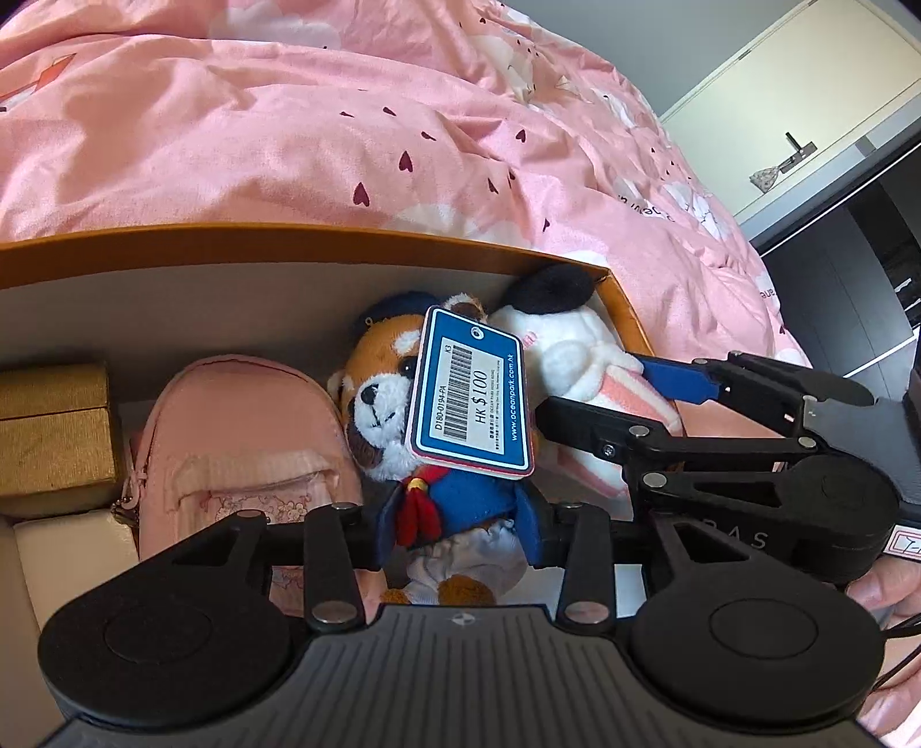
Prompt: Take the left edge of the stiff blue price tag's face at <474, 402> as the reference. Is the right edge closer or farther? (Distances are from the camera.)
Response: Farther

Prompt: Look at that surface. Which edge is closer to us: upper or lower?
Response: The lower edge

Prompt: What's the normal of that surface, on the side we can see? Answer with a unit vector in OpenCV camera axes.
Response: x=0.38, y=-0.55, z=-0.74

